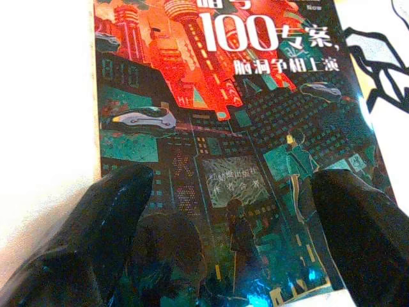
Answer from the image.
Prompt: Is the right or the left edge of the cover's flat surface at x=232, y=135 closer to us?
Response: left

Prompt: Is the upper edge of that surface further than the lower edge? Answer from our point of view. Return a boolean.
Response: true

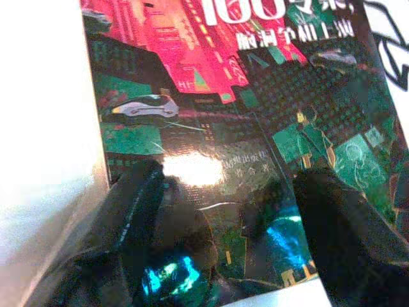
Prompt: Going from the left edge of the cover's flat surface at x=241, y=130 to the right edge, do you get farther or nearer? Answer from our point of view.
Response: farther

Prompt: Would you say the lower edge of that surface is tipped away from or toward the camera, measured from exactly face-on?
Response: toward

